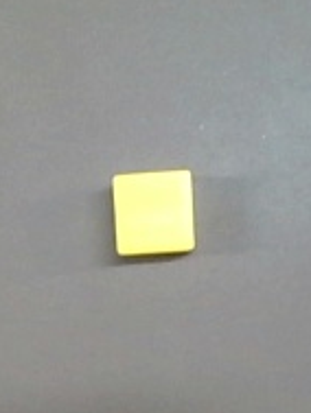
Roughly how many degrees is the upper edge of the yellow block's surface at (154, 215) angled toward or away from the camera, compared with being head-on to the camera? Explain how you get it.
Normal (right, down, forward): (-0.03, 0.05, -1.00)
Result: toward by 3 degrees
